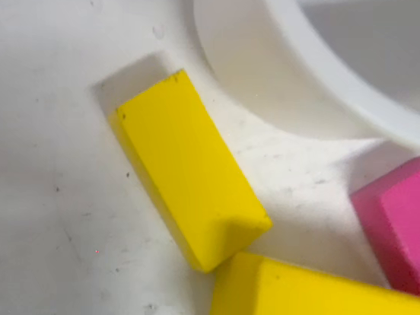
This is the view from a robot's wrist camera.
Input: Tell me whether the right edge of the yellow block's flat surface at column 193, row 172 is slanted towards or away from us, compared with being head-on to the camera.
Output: Away from us.
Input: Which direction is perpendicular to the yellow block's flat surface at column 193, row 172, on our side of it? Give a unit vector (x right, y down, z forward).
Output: [0.31, -0.07, -0.95]
